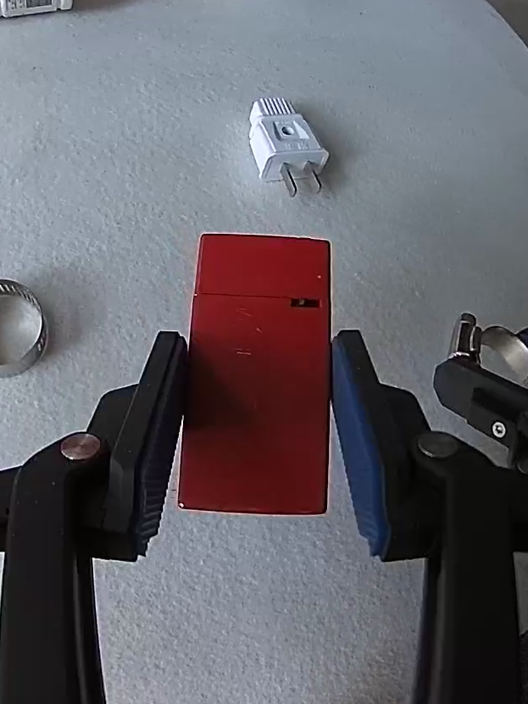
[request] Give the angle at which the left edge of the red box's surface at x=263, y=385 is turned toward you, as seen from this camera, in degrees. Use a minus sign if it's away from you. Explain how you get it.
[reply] Normal (right, down, forward): x=0.04, y=-0.18, z=-0.98
Result: 2
